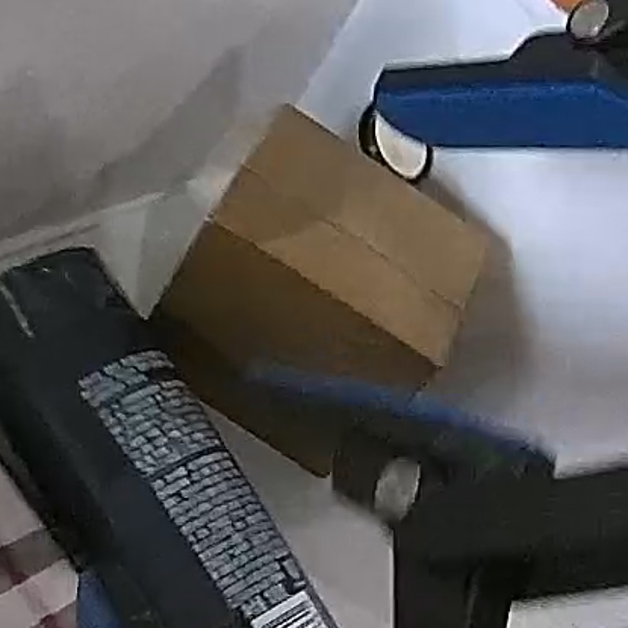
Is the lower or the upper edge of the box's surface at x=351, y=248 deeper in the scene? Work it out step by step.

Normal (right, down, forward): x=0.39, y=-0.50, z=-0.77
Result: upper

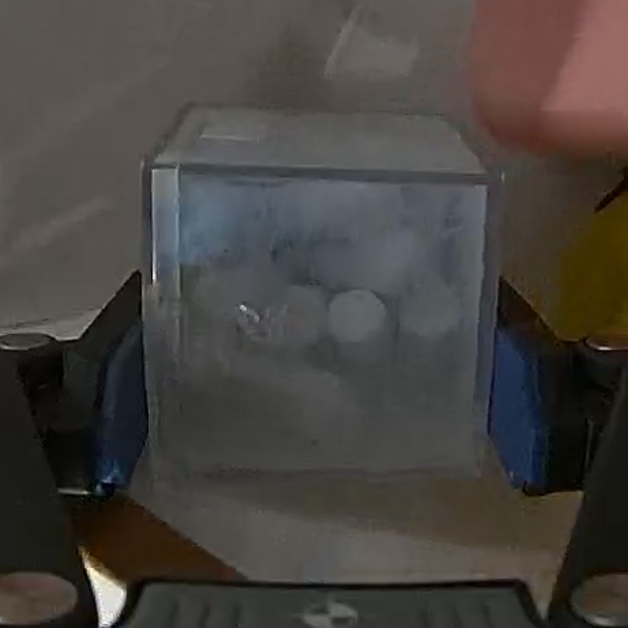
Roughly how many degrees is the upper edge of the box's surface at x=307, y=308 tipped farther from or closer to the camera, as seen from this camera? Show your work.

Normal (right, down, forward): x=-0.03, y=0.04, z=-1.00
Result: 2 degrees closer

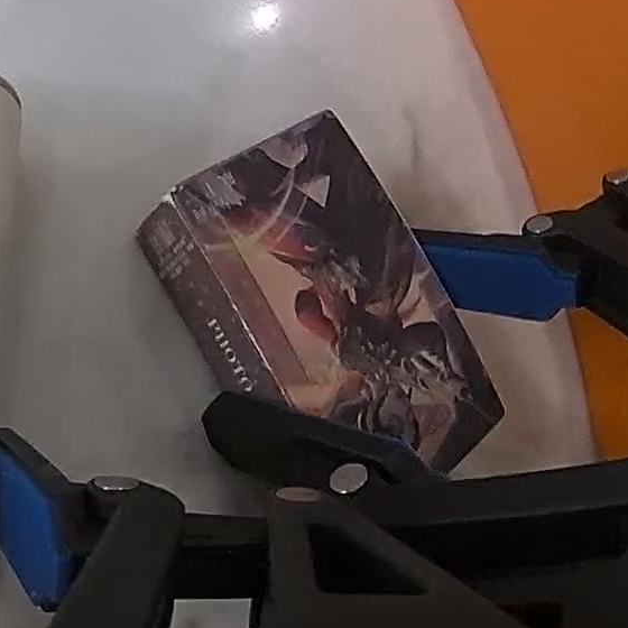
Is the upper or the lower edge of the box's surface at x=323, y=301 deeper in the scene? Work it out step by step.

Normal (right, down, forward): x=0.49, y=-0.33, z=-0.81
Result: upper

